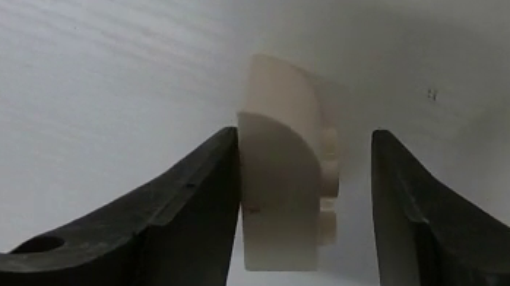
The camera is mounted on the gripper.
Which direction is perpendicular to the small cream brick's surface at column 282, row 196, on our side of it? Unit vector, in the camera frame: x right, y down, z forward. x=-0.03, y=0.51, z=-0.86
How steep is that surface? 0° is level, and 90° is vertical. 4 degrees
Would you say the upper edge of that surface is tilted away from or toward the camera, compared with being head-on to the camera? Toward
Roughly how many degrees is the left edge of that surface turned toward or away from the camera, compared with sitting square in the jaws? Toward by 5 degrees
